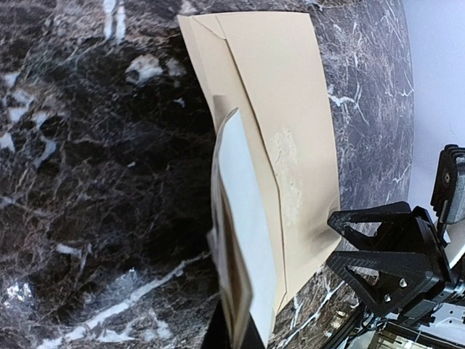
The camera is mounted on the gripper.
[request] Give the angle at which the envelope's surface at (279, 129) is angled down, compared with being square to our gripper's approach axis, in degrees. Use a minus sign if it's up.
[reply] -11
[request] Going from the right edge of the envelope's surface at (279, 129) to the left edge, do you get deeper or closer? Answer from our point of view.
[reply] Closer.
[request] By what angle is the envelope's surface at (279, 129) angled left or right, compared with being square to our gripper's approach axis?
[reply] Right by 40 deg.
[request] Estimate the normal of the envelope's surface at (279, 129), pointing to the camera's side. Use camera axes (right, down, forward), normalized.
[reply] [0.64, 0.15, -0.75]
